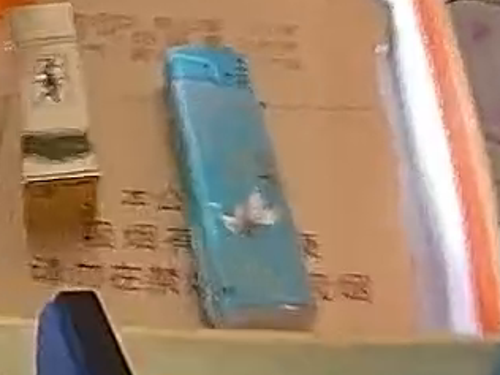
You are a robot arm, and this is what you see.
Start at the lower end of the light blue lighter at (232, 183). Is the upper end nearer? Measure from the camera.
no

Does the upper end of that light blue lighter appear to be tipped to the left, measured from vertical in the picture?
yes

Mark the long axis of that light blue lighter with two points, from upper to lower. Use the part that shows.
(196, 40) and (263, 328)

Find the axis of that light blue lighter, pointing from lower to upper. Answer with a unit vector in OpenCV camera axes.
(-0.20, -0.78, 0.60)

